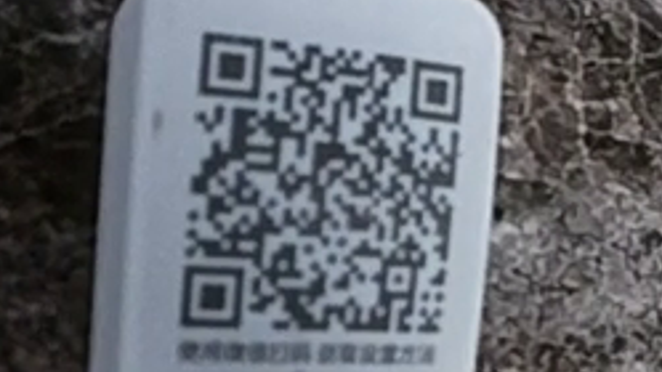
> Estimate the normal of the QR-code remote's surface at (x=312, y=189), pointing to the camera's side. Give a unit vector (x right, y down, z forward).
[0.39, 0.01, -0.92]
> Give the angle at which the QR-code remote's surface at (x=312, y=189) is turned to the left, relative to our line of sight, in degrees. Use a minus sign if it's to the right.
-22
